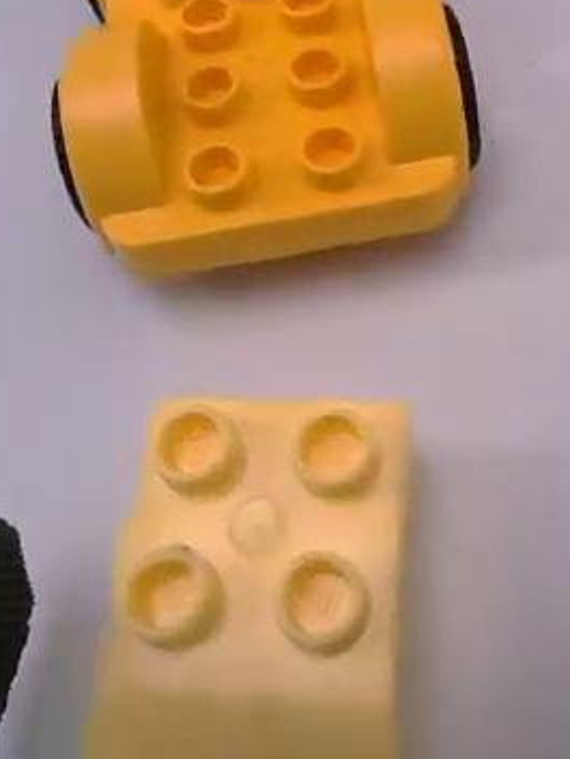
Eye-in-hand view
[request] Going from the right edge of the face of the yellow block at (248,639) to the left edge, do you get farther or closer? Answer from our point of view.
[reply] farther
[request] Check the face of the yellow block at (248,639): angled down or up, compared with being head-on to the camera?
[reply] up
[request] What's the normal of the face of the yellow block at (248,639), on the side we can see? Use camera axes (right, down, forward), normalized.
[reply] x=-0.20, y=-0.47, z=-0.86
